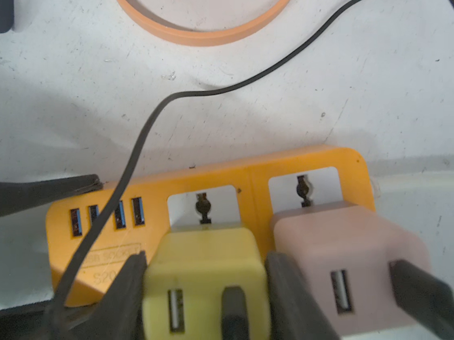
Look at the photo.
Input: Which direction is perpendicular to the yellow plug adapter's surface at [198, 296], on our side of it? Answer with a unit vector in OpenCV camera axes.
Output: x=0.10, y=0.06, z=-0.99
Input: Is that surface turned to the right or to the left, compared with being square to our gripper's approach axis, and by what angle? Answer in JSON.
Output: {"direction": "left", "degrees": 4}
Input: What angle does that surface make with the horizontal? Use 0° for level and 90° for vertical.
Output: 3 deg
